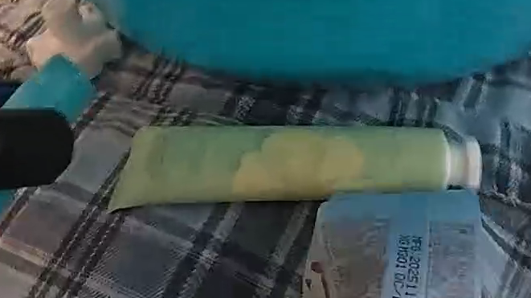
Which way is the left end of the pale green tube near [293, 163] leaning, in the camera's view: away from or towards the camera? away
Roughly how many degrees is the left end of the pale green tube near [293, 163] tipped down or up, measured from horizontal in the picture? 2° down
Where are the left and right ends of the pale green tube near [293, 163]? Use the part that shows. [107, 171] and [480, 159]
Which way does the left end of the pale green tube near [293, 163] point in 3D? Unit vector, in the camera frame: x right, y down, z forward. x=-0.97, y=0.03, z=0.25
